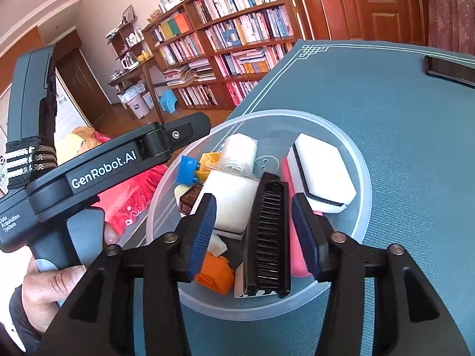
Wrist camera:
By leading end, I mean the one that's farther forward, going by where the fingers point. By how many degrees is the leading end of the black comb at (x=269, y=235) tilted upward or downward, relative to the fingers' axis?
upward by 19°

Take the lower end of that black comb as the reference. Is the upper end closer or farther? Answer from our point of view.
farther

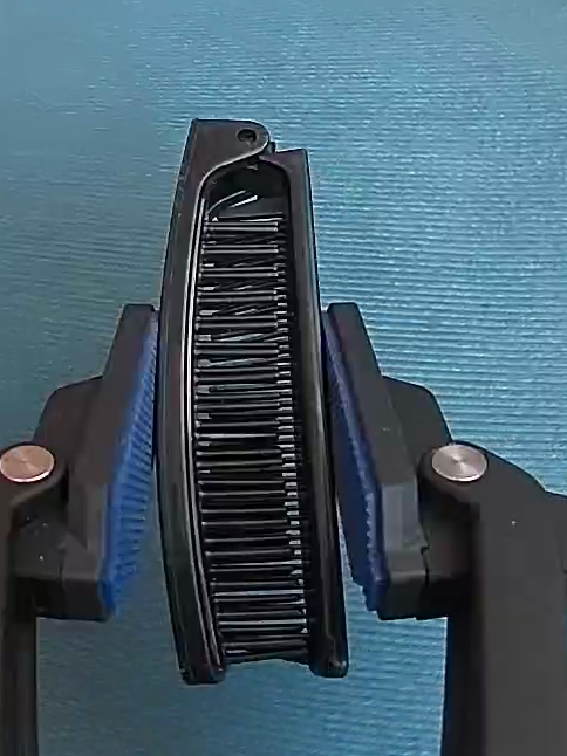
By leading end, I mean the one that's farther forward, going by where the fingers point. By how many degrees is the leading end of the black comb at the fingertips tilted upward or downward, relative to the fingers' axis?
upward by 35°

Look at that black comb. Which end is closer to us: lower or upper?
the lower end

